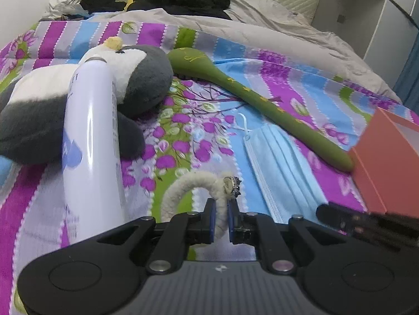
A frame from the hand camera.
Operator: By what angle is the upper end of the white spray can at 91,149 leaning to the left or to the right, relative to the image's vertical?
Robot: 1° to the left
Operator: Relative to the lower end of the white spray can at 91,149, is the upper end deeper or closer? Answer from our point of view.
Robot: Deeper
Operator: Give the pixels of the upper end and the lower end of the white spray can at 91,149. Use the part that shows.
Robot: 97,56 and 101,241
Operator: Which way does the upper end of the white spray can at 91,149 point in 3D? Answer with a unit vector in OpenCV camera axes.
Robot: (-0.25, -0.92, 0.32)
